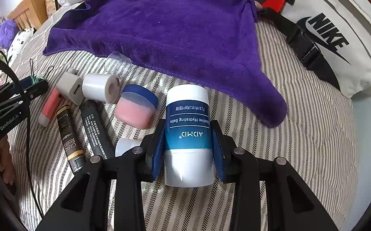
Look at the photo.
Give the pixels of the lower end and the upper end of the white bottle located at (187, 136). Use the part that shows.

(187, 187) and (186, 84)

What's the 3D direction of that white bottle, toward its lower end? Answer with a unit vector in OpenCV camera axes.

[0.00, 0.96, -0.29]

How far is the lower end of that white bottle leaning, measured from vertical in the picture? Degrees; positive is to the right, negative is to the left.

1

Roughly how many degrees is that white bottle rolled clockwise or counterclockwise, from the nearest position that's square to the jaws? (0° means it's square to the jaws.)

CCW by 1°

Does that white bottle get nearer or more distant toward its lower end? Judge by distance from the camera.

nearer

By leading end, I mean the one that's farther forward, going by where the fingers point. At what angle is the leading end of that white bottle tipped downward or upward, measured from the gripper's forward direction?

up by 47°

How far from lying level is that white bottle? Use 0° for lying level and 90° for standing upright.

3°

